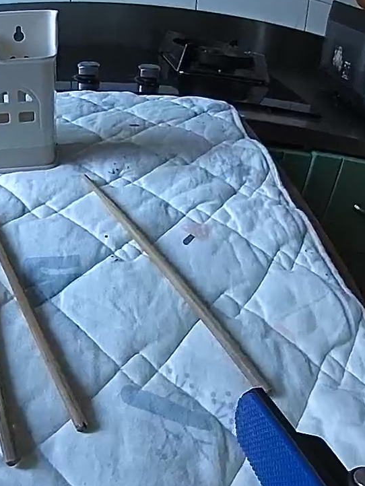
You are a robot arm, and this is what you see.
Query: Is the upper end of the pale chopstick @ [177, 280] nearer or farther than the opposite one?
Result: Farther
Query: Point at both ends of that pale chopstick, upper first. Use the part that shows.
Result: [83, 175] and [264, 389]
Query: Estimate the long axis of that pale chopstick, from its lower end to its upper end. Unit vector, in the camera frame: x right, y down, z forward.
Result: [-0.56, -0.57, 0.60]
